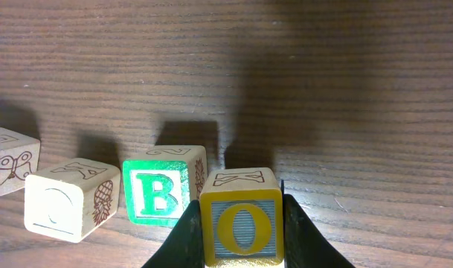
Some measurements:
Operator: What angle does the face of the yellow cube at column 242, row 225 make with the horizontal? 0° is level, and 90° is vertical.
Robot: 10°
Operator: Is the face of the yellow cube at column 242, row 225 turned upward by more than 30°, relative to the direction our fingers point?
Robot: no
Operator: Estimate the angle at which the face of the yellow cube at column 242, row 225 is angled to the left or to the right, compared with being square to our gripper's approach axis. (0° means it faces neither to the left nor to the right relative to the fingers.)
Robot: to the right by 1°
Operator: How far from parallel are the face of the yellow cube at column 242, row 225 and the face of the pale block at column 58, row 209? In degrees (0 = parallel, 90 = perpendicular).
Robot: 10°
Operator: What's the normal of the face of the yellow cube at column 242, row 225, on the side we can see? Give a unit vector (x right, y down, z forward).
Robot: (-0.03, 0.06, -1.00)
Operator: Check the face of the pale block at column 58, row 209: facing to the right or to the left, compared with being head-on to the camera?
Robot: to the left
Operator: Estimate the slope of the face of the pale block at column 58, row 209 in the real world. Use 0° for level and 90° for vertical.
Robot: 1°
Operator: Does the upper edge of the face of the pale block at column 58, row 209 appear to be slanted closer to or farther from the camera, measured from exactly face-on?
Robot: closer to the camera
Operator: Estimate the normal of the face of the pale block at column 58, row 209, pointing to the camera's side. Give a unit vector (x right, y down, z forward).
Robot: (-0.16, 0.17, -0.97)
